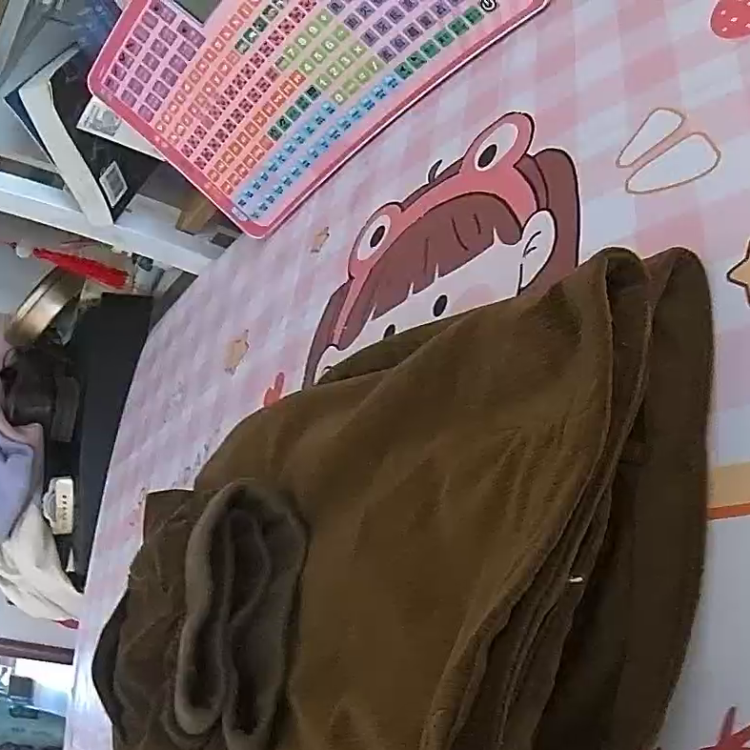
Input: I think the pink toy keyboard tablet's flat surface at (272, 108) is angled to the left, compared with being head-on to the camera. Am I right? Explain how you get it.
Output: Normal (right, down, forward): [-0.45, 0.60, -0.66]
Result: yes
